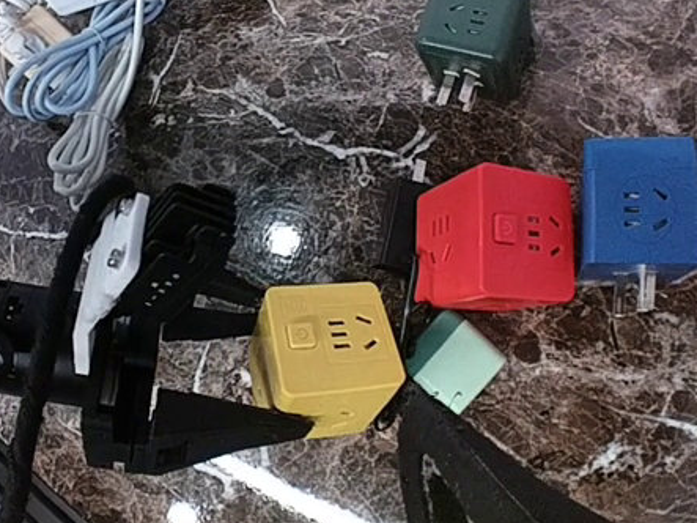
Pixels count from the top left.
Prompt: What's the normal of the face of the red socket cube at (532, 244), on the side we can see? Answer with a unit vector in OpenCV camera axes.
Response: [0.40, -0.12, -0.91]

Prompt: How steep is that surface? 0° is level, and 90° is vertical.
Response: 43°

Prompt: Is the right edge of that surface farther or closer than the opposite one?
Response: Farther

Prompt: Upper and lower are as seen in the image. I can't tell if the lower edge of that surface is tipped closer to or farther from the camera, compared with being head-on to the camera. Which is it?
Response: Closer

